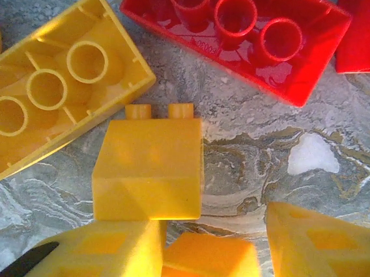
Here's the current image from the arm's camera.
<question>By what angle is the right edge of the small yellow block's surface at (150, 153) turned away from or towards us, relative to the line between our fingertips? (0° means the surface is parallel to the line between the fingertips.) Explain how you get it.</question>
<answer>Normal (right, down, forward): x=-0.09, y=-0.70, z=-0.71
Line between the fingertips: x=0.99, y=0.00, z=-0.12
Result: 0 degrees</answer>
